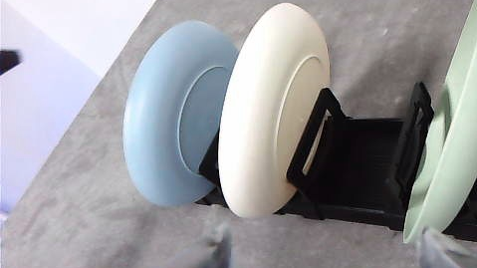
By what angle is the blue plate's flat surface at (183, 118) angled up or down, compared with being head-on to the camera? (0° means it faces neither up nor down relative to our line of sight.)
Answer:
14 degrees down.
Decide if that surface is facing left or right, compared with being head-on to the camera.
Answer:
Right.
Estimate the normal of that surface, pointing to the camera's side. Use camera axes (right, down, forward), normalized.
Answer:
x=0.75, y=0.20, z=-0.63
